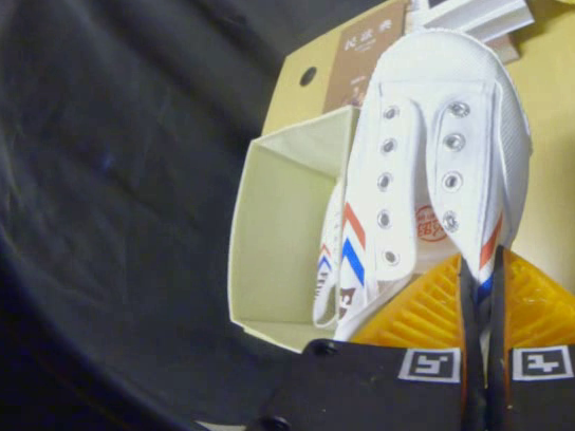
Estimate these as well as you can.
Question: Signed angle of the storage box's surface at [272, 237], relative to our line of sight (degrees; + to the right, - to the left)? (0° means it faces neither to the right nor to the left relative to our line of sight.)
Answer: 30

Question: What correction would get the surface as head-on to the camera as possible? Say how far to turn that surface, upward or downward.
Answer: Turn it downward by 2 degrees.

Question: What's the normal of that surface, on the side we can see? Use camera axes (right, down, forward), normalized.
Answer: (0.55, -0.08, -0.83)

